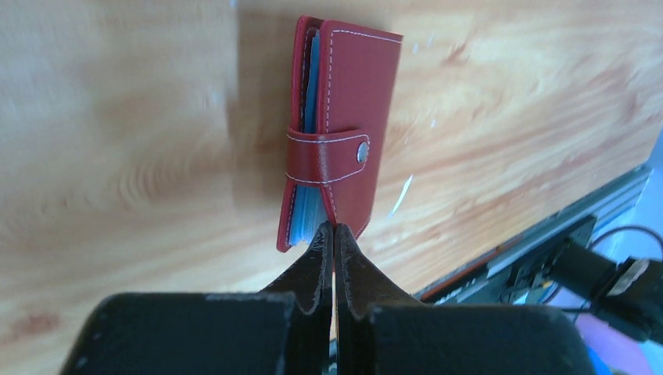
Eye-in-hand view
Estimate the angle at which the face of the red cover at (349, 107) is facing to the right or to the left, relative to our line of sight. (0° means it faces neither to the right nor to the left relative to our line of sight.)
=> 55 degrees right.
